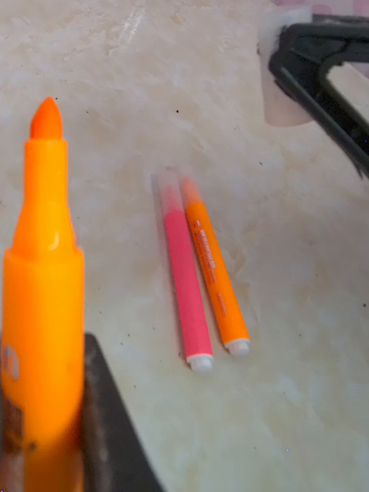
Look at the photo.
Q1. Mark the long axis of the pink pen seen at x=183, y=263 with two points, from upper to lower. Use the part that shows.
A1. x=166, y=170 and x=202, y=371

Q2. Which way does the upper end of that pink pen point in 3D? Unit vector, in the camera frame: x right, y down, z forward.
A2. [-0.13, -0.85, 0.51]

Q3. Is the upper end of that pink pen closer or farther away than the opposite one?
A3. Farther away.

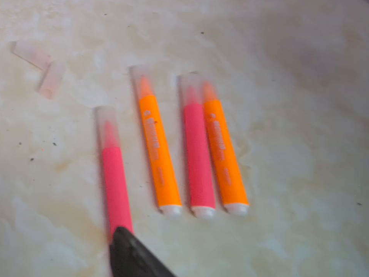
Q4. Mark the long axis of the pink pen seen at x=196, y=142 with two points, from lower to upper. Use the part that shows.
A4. x=204, y=218 and x=190, y=72

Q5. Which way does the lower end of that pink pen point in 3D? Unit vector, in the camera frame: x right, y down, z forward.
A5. [0.02, 0.85, -0.53]

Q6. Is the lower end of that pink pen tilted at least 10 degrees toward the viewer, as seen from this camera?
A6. Yes.

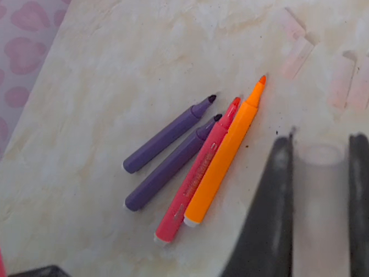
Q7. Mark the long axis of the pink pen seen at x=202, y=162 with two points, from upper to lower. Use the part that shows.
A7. x=238, y=97 and x=159, y=241

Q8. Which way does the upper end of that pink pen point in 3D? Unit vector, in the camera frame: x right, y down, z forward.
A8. [0.49, -0.83, -0.25]

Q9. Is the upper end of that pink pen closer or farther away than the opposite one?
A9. Closer.

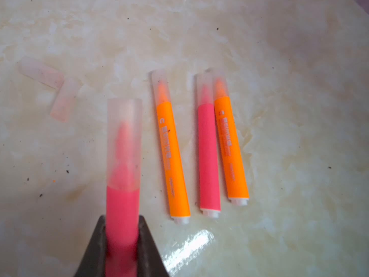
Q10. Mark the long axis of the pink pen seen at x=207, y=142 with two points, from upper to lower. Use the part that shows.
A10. x=204, y=72 and x=211, y=217

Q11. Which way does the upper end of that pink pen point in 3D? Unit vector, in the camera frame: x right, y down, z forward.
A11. [0.01, -0.94, 0.35]

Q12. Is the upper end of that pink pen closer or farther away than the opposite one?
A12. Farther away.

